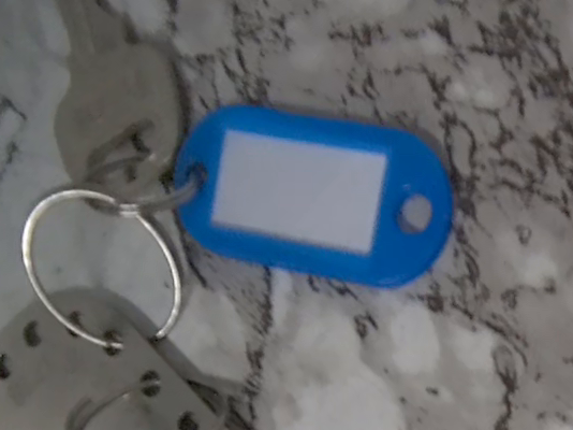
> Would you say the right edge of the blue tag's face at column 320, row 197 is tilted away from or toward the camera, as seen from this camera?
Toward the camera.
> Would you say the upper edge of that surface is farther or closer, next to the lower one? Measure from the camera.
Farther.
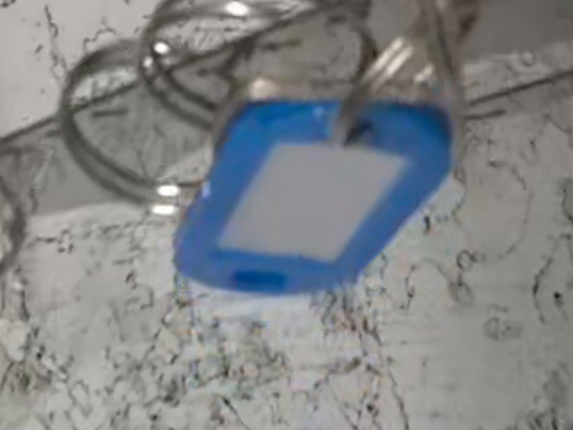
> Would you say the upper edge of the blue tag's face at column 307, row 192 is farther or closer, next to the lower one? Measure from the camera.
Closer.
